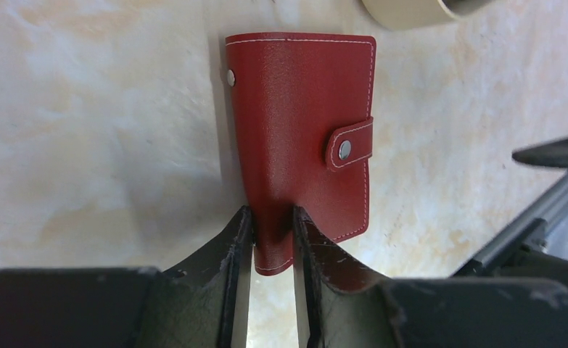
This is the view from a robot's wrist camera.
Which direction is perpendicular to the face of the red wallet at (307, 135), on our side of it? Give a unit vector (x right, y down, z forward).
(0.58, 0.21, -0.79)
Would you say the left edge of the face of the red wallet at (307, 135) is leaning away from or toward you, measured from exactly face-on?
Toward.
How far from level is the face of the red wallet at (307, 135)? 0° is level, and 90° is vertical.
2°.
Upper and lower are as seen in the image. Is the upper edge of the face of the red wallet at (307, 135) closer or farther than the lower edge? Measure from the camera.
Closer.
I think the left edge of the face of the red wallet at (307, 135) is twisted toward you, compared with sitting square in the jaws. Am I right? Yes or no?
Yes.
